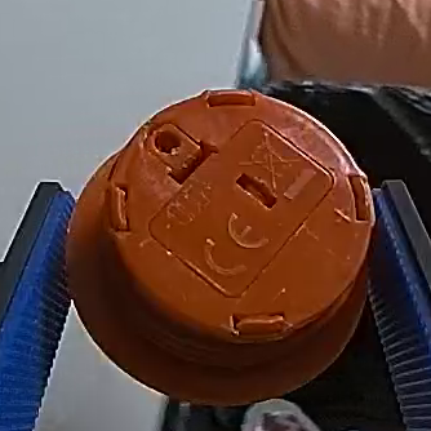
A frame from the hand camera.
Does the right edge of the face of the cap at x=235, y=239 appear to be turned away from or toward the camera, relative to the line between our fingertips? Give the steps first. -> Normal (right, down, forward): (0.15, -0.34, -0.93)
Line between the fingertips: (1.00, 0.00, 0.00)
Result: away
